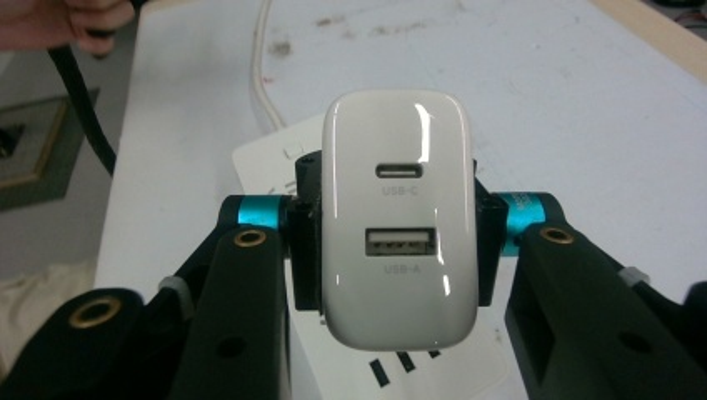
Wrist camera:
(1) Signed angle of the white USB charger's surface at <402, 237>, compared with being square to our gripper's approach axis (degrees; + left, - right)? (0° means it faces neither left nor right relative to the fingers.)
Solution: 2
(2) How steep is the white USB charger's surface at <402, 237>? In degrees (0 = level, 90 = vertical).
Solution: 32°.
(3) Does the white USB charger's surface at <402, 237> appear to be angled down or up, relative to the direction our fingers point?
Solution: Up.
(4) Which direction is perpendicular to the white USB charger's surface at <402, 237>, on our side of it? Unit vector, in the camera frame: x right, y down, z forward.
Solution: [-0.03, -0.08, -1.00]
